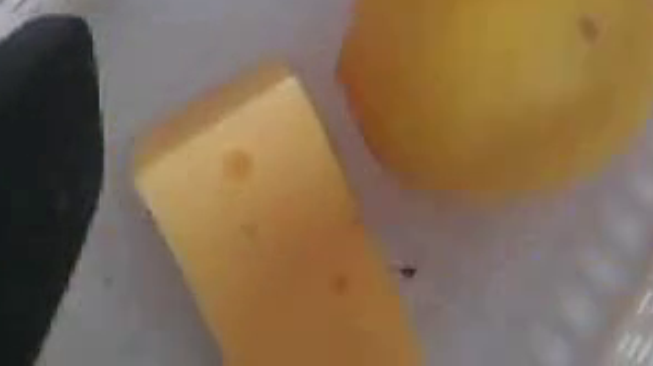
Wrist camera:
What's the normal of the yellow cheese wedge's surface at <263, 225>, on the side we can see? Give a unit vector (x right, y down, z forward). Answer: (0.27, 0.39, -0.88)
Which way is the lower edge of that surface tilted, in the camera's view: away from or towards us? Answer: Away
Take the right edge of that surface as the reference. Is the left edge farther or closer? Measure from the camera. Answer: Closer
